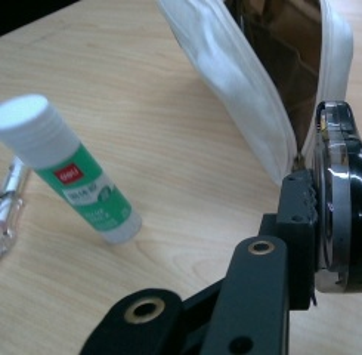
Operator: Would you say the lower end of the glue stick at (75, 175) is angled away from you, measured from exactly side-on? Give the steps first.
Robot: Ends: lower (131, 236); upper (5, 102)
Axis, upper to lower (right, down, forward): x=0.36, y=0.67, z=0.65
Result: yes
